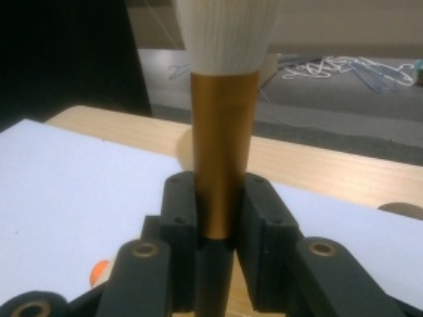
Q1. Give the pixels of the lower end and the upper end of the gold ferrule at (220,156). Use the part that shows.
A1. (216,238) and (224,71)

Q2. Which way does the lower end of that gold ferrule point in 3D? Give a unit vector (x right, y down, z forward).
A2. [-0.03, 0.91, 0.41]

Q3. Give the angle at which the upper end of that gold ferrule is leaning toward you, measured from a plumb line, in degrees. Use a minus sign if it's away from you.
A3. -11

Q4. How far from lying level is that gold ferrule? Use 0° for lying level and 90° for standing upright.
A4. 76°

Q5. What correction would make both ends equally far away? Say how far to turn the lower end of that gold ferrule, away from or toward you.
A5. turn it 25° toward me

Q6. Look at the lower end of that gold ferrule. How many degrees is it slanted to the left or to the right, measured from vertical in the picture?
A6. 3° left

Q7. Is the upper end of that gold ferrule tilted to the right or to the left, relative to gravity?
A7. right

